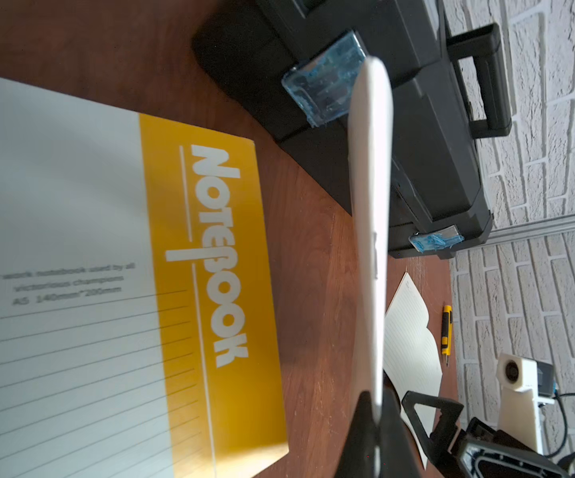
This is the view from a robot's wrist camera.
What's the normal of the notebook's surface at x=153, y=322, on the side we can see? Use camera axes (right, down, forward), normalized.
(0.43, -0.15, -0.89)

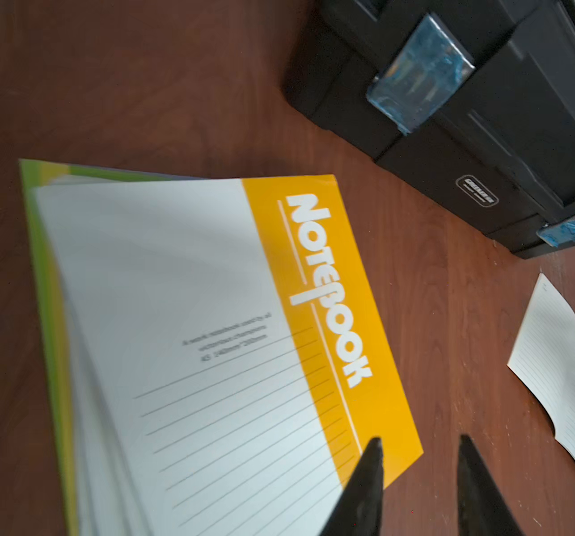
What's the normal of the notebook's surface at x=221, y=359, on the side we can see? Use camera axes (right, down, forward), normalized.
(0.31, -0.26, -0.91)

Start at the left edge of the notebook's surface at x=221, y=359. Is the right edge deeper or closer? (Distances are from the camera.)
Deeper

